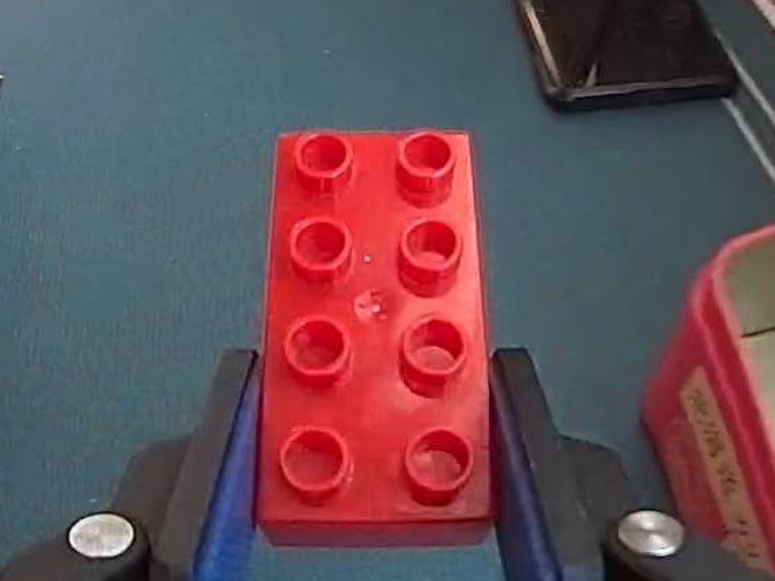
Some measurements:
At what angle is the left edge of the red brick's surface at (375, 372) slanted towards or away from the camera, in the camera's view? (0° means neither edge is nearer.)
away from the camera by 1 degree

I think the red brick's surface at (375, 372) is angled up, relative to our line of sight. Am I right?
yes

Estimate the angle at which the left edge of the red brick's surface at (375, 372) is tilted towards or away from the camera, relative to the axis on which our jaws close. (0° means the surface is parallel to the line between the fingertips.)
away from the camera by 1 degree

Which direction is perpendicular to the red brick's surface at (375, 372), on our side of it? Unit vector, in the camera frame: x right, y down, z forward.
(0.00, -0.49, -0.87)

